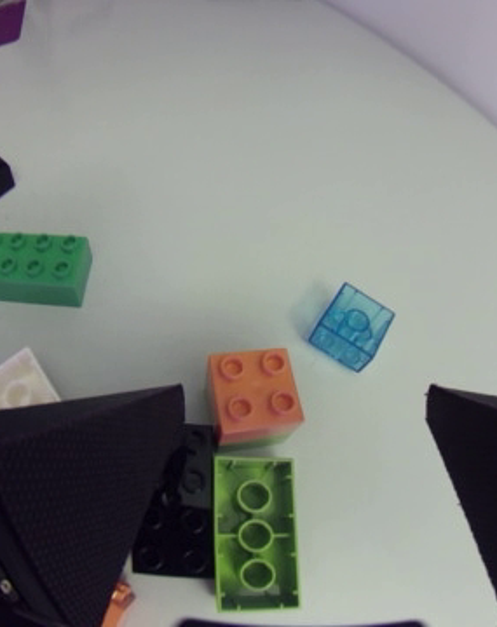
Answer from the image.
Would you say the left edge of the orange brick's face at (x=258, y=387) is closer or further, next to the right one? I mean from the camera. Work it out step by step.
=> Normal (right, down, forward): x=0.12, y=-0.51, z=-0.85
Result: Closer.
